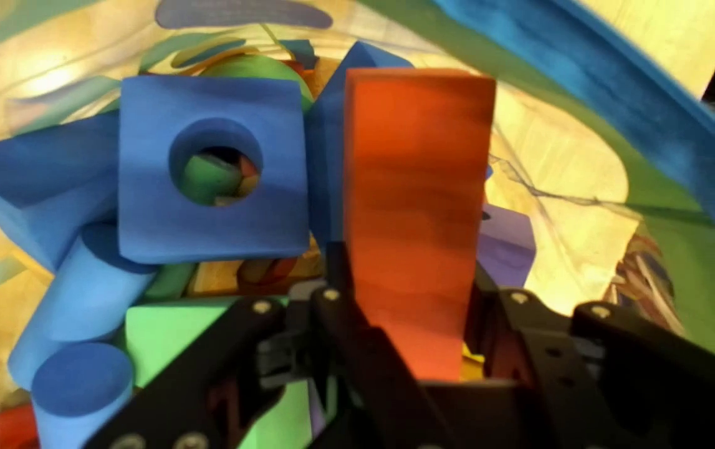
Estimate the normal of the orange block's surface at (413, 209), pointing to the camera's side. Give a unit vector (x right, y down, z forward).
(0.02, 0.32, -0.95)
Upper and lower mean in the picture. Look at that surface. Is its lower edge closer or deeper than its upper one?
deeper
